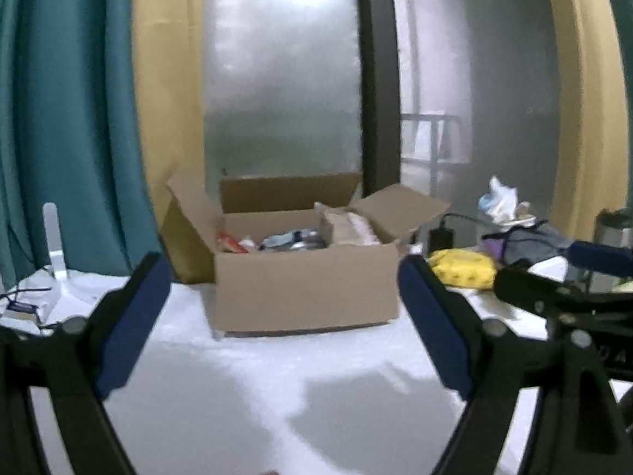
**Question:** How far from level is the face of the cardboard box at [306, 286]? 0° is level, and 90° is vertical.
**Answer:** 72 deg

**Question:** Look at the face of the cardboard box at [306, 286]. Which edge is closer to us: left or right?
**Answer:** left

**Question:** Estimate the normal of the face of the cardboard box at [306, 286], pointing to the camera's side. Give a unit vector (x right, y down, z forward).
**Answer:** (0.24, 0.00, -0.97)

